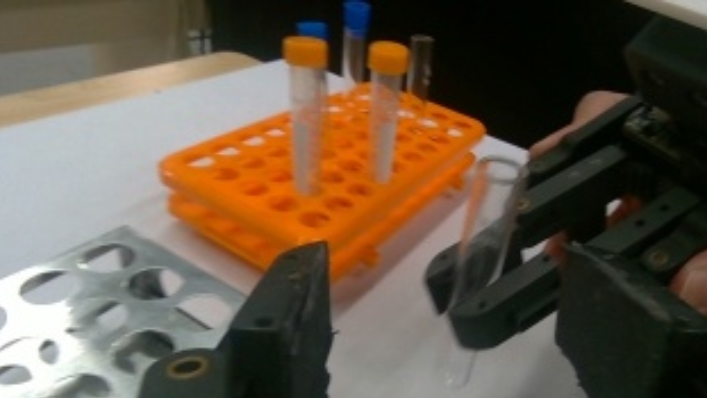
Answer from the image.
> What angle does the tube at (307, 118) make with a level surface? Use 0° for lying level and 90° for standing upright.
84°.
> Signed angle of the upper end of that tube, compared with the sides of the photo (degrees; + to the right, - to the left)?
1
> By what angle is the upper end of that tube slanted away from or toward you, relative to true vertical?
Away by 5°.
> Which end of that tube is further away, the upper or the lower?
Lower.
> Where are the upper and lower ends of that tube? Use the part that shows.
(308, 37) and (306, 194)
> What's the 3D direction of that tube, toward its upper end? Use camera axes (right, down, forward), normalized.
[0.07, -0.89, -0.45]
